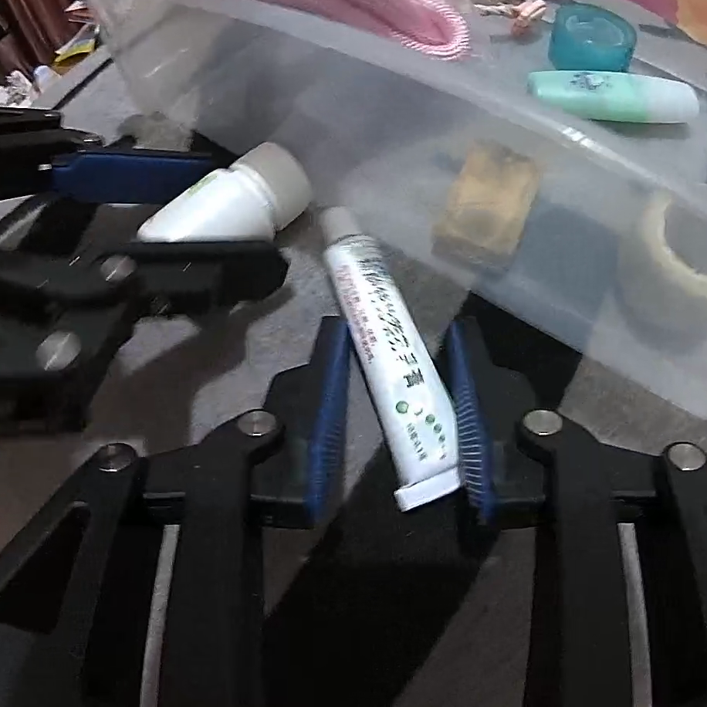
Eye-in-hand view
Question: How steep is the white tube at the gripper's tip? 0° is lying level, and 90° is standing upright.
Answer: 4 deg

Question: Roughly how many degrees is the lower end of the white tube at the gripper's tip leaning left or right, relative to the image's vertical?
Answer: right by 21 deg

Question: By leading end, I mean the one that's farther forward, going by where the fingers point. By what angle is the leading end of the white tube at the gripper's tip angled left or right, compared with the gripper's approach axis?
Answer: left by 22 deg

